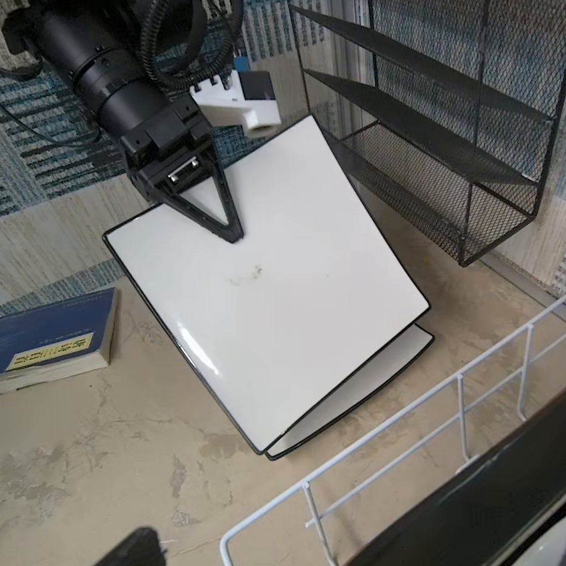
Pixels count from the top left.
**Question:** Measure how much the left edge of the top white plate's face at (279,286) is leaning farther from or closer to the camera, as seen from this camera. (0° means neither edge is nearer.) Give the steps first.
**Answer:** Normal (right, down, forward): (0.14, -0.13, -0.98)
Result: 8° closer

